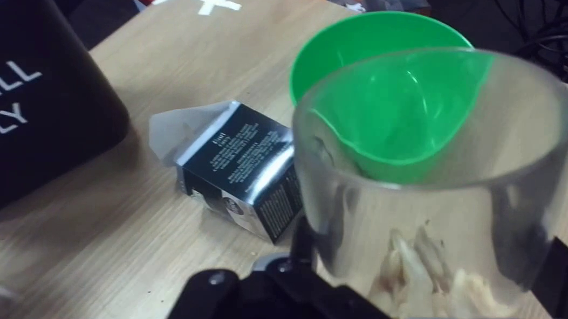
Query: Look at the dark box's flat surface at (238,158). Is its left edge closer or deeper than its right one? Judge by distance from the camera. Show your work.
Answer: Normal (right, down, forward): x=-0.22, y=-0.57, z=-0.79
Result: deeper
